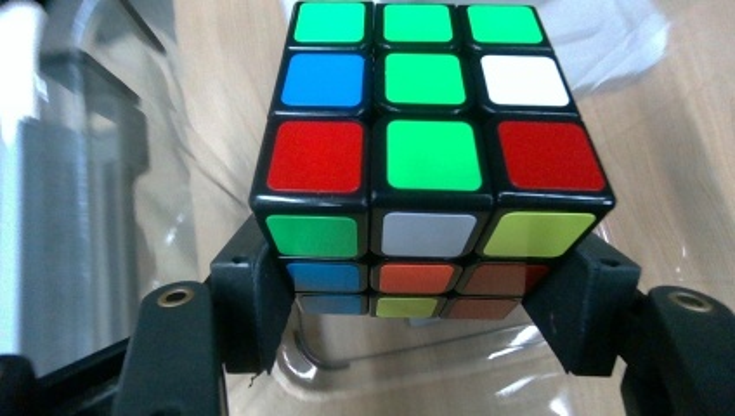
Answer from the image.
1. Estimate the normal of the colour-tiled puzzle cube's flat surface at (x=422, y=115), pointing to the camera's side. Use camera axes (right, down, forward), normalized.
(-0.02, -0.49, -0.87)
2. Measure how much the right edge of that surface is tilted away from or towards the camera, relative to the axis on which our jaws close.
2° towards the camera.
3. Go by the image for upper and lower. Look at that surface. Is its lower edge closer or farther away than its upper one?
Closer.
